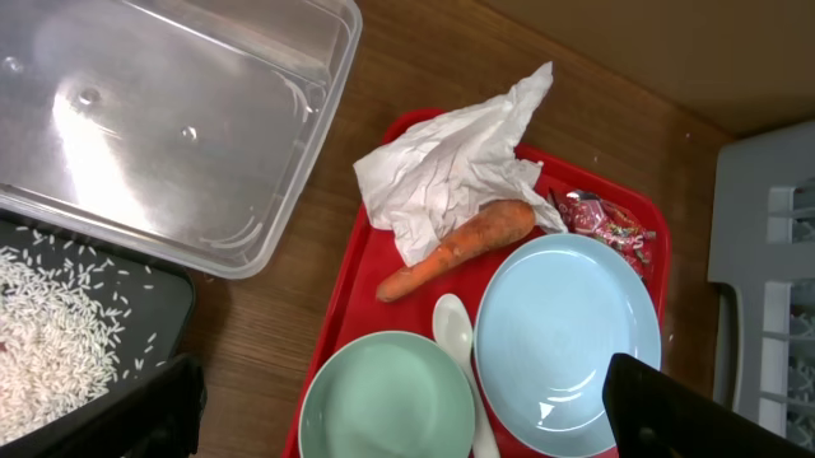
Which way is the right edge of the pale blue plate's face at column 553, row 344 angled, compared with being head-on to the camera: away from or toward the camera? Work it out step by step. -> Normal (right, down, forward): [0.28, -0.16, -0.95]
Result: away from the camera
